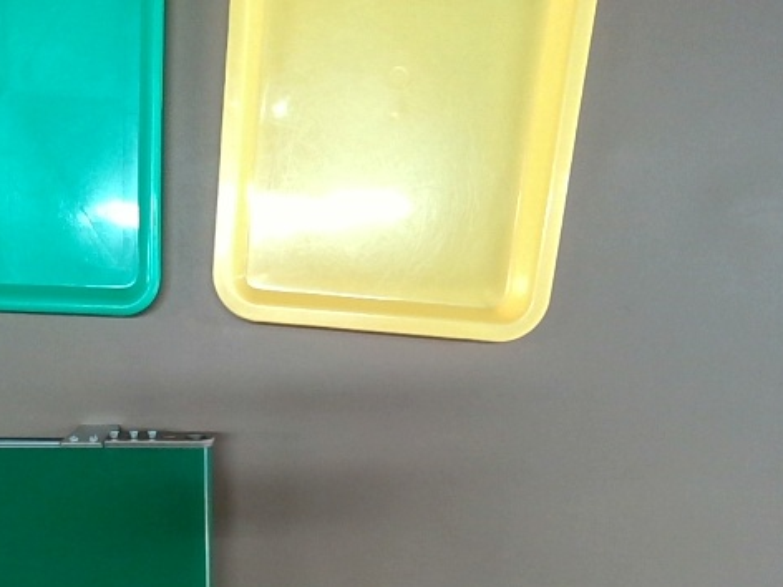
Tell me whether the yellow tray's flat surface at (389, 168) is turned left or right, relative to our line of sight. Right.
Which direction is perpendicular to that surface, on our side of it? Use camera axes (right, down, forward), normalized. x=0.19, y=0.02, z=-0.98
